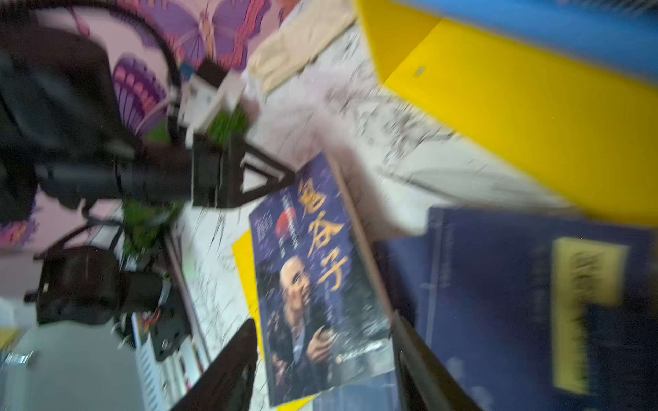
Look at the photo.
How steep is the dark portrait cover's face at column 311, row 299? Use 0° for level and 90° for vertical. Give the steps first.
Normal (right, down, forward): [-0.58, -0.29, -0.76]
Up: [-0.46, -0.26, -0.85]
Result: 9°
